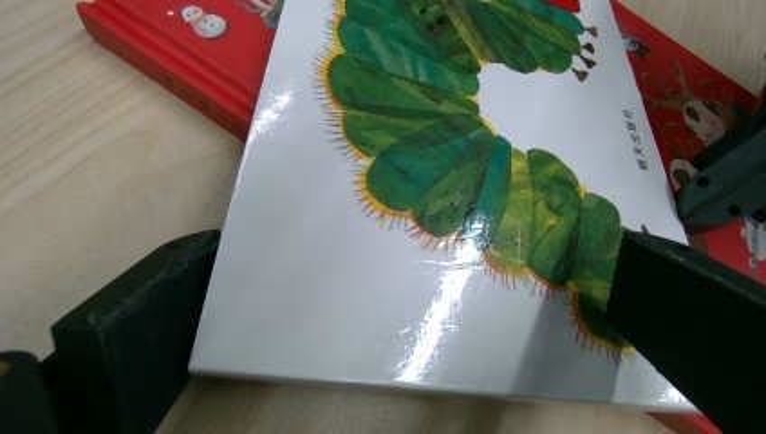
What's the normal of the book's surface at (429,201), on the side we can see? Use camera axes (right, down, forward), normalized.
[0.27, -0.40, -0.88]
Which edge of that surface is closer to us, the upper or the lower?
the lower edge
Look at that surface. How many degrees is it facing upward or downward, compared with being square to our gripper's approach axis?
upward by 42 degrees
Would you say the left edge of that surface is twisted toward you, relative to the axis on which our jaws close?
yes
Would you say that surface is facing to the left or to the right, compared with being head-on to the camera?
to the right
